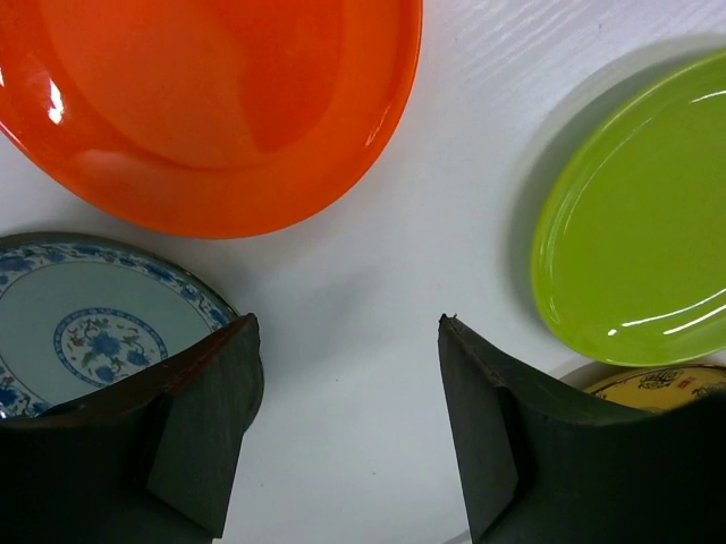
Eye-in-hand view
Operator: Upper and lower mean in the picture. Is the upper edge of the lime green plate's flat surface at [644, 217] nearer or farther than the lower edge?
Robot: Nearer
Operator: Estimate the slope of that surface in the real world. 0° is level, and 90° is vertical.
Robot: 2°
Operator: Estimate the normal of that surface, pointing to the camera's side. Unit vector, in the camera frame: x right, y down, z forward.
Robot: [0.04, 0.50, -0.87]
